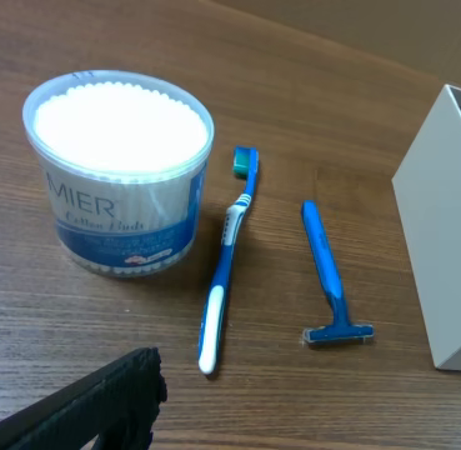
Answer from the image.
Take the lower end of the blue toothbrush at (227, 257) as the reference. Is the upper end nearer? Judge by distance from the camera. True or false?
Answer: false
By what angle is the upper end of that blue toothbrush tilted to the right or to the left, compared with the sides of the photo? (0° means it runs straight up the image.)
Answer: 14 degrees right
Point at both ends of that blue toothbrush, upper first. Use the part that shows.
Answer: (254, 148) and (198, 373)
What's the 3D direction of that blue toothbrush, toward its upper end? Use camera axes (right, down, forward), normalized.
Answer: x=0.18, y=-0.72, z=0.67
